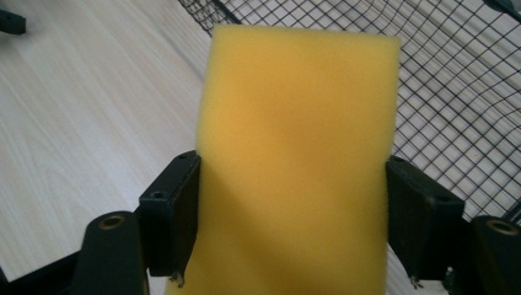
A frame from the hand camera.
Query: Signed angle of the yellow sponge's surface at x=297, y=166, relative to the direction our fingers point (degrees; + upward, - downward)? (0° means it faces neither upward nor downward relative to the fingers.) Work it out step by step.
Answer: Normal (right, down, forward): x=-0.08, y=-0.04, z=-1.00
Fingers: x=-0.01, y=-0.31, z=0.95
Result: 20
